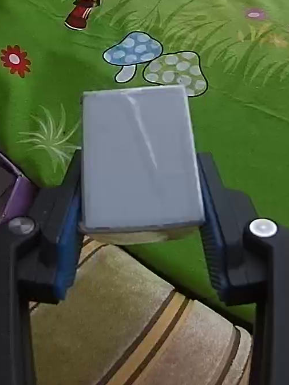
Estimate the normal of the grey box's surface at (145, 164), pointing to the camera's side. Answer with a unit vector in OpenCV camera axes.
(-0.05, -0.23, -0.97)
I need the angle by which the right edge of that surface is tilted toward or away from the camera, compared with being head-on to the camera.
3° toward the camera
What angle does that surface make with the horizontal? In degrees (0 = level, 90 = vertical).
8°
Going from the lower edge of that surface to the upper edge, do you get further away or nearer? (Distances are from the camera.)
further away
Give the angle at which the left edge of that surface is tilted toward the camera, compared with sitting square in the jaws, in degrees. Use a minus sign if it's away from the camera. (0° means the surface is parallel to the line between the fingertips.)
-3
